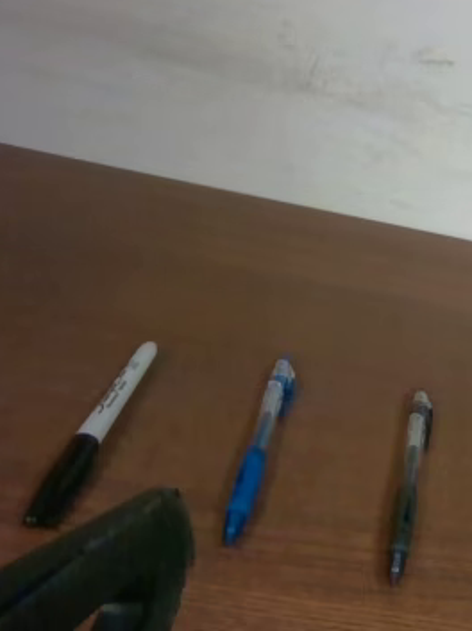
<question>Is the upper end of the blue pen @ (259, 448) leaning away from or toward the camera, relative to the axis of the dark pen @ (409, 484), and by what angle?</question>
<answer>Away by 3°.</answer>
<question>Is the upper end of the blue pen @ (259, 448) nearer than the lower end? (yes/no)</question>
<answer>No.</answer>
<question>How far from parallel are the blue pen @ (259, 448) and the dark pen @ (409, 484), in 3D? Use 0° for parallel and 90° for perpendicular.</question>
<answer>6°.</answer>
